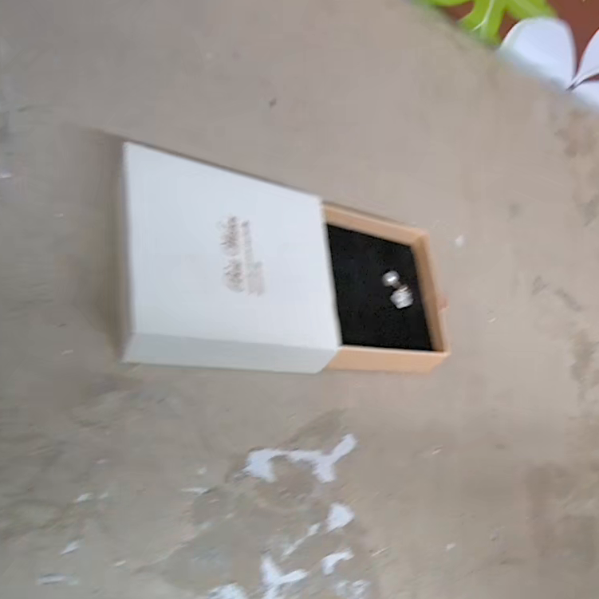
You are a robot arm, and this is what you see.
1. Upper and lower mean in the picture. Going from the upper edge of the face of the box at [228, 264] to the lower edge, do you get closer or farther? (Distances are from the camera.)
Closer.
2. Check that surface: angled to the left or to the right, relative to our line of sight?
To the right.
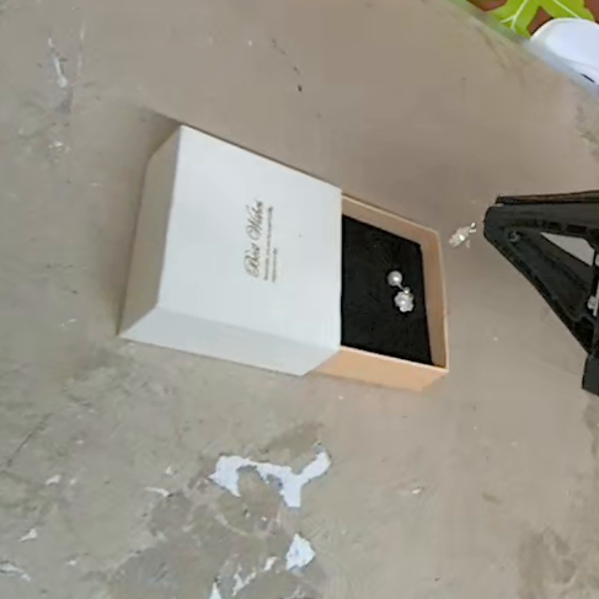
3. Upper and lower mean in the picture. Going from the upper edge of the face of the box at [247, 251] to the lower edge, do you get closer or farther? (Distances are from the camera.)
Closer.
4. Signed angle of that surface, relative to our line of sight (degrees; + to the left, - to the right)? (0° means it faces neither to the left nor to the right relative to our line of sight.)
-33
